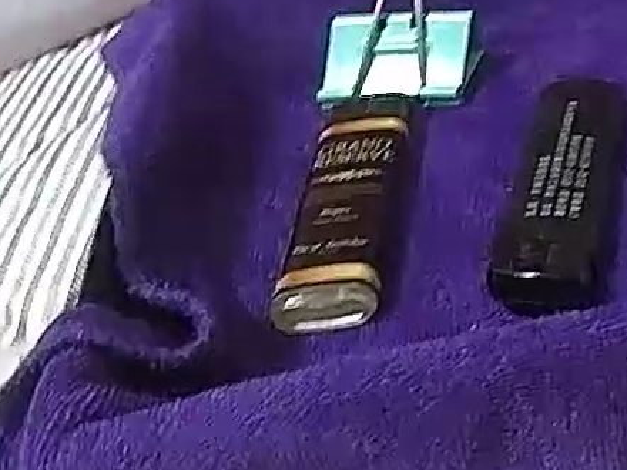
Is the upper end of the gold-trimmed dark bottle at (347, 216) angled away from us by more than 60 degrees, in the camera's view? no
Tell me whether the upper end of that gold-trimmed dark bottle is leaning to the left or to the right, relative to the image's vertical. right
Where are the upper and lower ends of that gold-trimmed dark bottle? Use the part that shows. (384, 92) and (317, 342)
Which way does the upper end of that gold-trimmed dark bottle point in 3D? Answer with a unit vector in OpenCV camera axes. (0.17, -0.65, 0.74)
